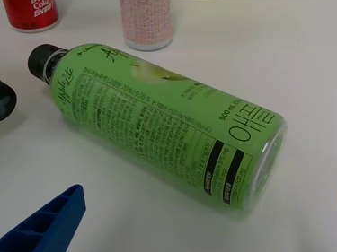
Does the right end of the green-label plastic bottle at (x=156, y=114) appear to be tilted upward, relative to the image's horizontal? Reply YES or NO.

NO

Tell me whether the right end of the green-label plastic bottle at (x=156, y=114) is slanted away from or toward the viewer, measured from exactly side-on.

toward

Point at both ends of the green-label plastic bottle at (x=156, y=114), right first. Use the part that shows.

(x=271, y=169) and (x=31, y=53)

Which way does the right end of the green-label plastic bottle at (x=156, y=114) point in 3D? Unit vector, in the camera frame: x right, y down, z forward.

x=0.81, y=0.40, z=-0.43

